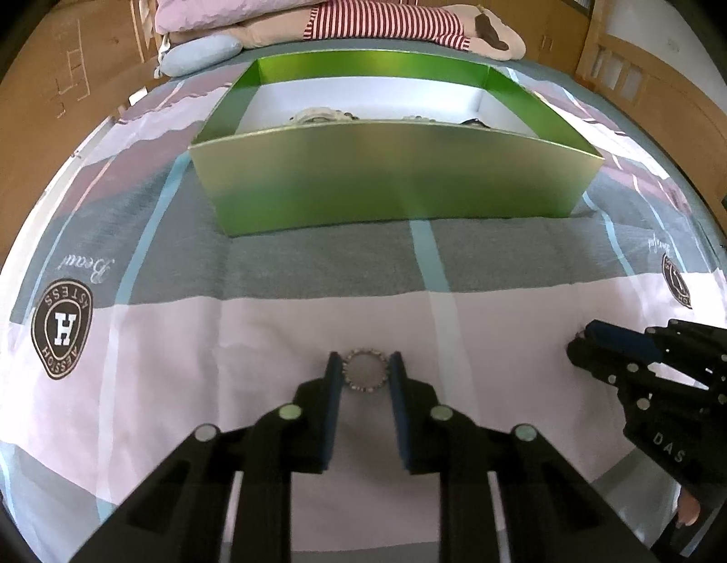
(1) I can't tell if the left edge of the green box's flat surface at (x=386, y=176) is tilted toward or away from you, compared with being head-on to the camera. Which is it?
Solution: Toward me.
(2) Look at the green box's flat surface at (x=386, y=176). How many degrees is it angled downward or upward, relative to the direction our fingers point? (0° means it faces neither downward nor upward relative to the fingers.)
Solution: Downward by 45 degrees.
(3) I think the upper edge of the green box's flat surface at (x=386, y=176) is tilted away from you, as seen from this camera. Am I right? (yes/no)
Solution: No.
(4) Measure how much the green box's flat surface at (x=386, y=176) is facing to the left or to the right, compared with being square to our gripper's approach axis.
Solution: To the right by 11 degrees.
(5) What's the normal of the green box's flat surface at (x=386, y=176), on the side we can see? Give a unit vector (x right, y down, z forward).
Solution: (0.14, 0.85, -0.51)
